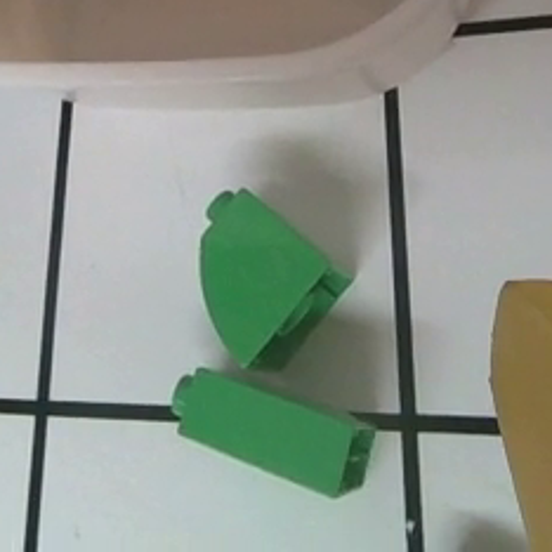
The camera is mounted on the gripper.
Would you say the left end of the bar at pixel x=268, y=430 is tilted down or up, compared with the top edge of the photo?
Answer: Up
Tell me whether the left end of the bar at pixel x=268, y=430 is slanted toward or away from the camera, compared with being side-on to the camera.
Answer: Away from the camera
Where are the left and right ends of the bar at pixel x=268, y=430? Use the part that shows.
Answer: x=174, y=391 and x=366, y=471
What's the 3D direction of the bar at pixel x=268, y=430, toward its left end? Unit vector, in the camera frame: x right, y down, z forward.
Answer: [-0.91, -0.29, 0.29]
